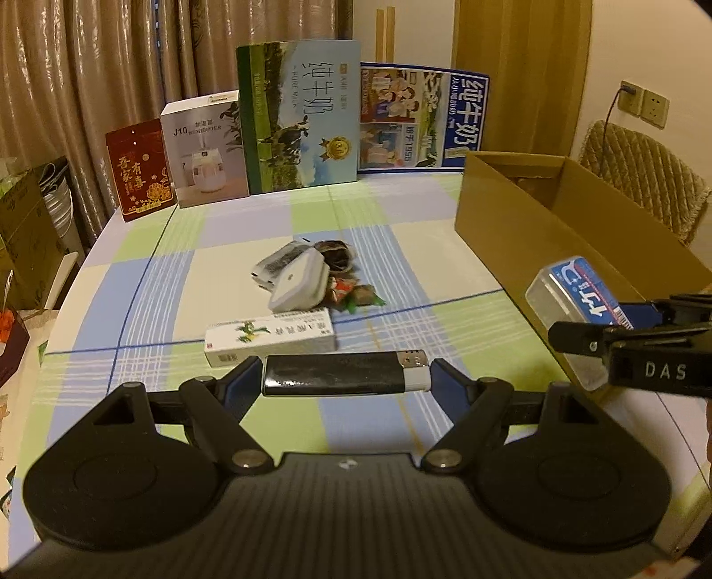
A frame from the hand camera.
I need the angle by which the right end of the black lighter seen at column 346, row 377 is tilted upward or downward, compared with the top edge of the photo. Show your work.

Ends: right column 431, row 372; left column 260, row 377
Result: up by 2 degrees

